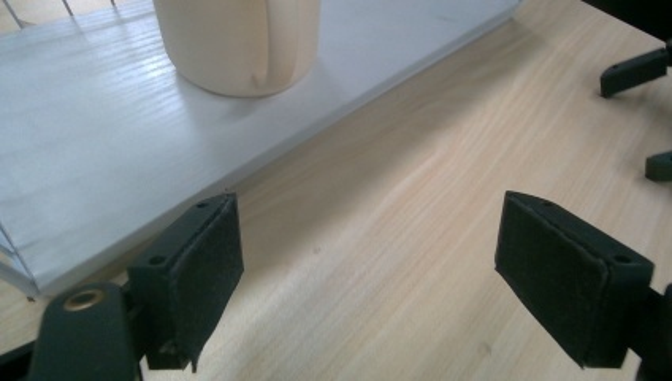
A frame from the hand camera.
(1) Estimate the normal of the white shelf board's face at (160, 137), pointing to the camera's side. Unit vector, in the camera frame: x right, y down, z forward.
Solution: [0.16, -0.55, -0.82]
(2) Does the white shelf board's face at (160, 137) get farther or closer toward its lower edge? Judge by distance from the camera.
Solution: closer
